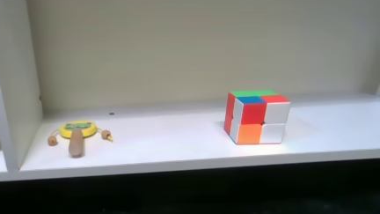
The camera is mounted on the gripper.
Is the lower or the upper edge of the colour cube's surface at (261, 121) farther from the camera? The lower edge
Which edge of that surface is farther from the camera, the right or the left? The right edge
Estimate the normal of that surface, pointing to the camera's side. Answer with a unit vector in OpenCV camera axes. x=0.20, y=0.29, z=-0.94
